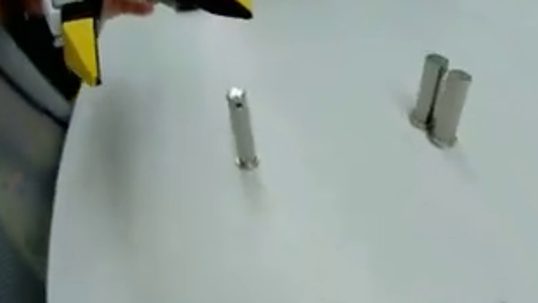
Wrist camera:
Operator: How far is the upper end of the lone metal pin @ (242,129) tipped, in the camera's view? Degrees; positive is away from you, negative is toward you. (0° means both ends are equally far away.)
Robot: -38
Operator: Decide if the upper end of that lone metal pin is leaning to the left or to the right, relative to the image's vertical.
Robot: Left
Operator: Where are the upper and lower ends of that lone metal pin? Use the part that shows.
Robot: (235,88) and (249,169)
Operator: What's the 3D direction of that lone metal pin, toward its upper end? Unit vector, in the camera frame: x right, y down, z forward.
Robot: (-0.10, -0.74, -0.67)
